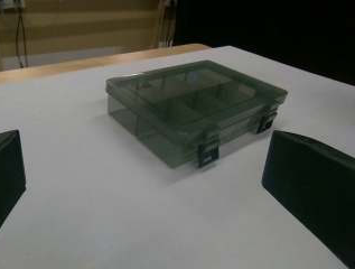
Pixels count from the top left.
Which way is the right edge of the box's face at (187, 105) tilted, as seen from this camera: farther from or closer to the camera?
Farther from the camera
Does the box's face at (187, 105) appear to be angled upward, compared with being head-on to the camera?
Yes
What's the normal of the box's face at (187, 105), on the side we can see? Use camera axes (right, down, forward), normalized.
[0.21, -0.83, -0.52]
